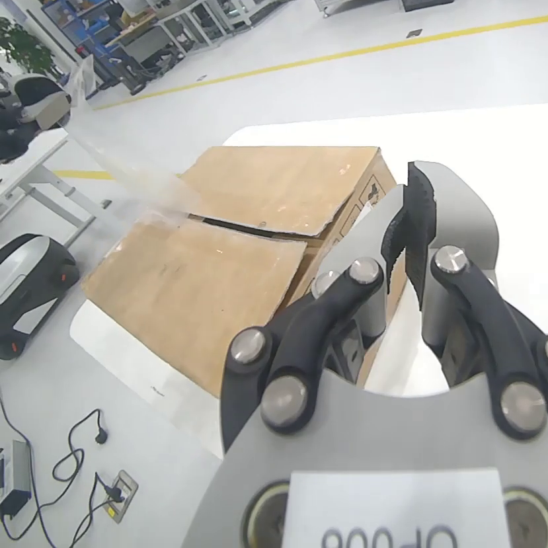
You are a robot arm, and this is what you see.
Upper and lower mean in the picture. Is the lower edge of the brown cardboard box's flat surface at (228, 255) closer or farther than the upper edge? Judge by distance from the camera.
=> Closer
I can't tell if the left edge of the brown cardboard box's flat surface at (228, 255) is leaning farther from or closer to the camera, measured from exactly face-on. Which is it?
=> Farther
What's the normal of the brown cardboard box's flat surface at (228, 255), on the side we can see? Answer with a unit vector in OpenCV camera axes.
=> [-0.60, -0.47, -0.64]
